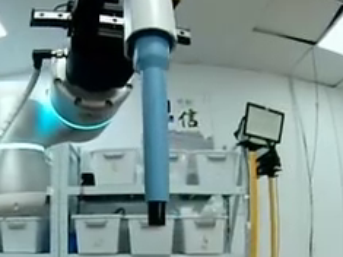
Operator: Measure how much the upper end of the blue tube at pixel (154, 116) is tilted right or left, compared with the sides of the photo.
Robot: 2° left.
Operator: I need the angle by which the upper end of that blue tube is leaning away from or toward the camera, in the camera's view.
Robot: 22° away.
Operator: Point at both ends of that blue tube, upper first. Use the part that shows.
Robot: (149, 31) and (156, 203)
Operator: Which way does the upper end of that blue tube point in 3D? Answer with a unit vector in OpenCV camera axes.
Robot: (-0.03, -0.95, 0.32)
